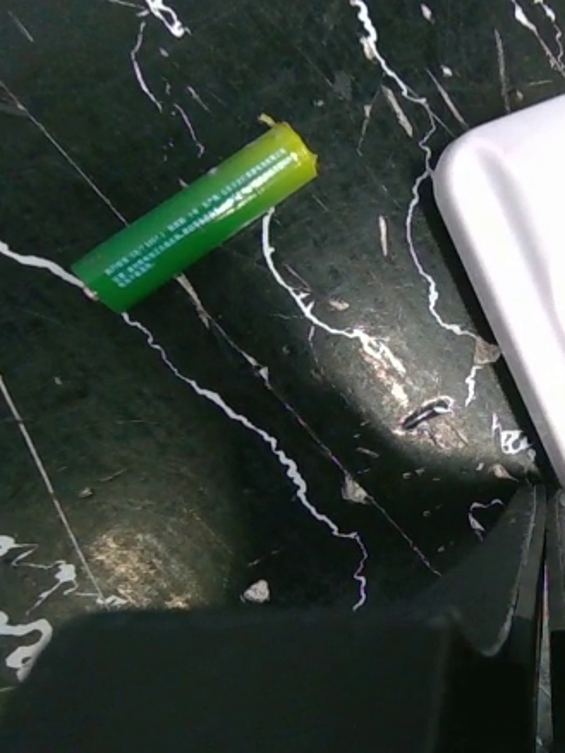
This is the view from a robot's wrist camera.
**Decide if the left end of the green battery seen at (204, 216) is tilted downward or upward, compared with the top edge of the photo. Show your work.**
Ends: left (92, 292); right (309, 146)
Result: down

